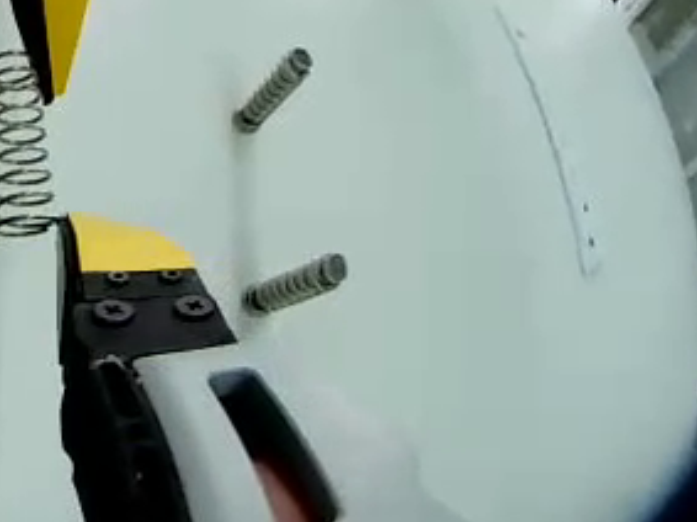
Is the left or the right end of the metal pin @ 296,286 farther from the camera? the left end
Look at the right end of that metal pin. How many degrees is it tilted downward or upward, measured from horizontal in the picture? 22° upward
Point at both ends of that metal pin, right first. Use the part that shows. 345,264 and 245,305
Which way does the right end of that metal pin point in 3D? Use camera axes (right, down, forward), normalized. [0.64, -0.26, -0.72]
